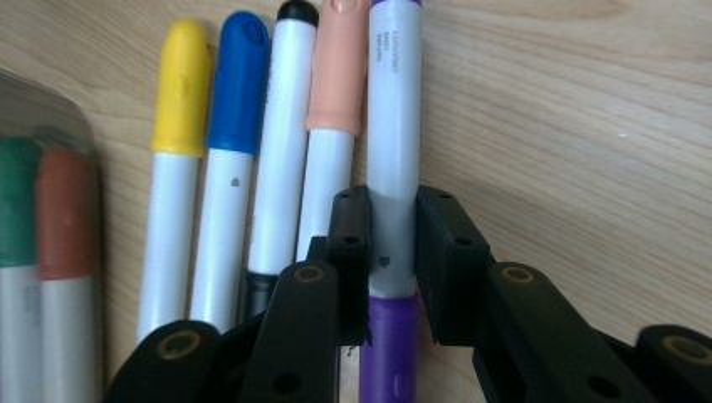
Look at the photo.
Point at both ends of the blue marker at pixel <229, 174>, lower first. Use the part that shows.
<212, 331> and <246, 12>
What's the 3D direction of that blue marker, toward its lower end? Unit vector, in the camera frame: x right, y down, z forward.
x=-0.12, y=0.99, z=0.04
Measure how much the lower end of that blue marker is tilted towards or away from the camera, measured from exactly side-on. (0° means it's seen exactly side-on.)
0 deg
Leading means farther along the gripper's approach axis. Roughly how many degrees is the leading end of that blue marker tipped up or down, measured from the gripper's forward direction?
up by 74 deg
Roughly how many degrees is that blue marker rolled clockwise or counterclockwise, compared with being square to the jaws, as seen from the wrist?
clockwise by 7 deg
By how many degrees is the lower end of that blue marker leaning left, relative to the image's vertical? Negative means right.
6
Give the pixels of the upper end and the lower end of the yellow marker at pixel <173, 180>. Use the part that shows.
<192, 21> and <156, 338>
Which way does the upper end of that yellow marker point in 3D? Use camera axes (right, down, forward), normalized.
x=0.13, y=-0.99, z=-0.04
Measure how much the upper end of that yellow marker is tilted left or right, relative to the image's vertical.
right by 6 deg
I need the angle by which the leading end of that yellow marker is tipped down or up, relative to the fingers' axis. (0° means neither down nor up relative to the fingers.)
up by 74 deg
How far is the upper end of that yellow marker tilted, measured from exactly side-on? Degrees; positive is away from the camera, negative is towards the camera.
-3
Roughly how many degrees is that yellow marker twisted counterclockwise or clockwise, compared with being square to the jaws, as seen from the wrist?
clockwise by 7 deg
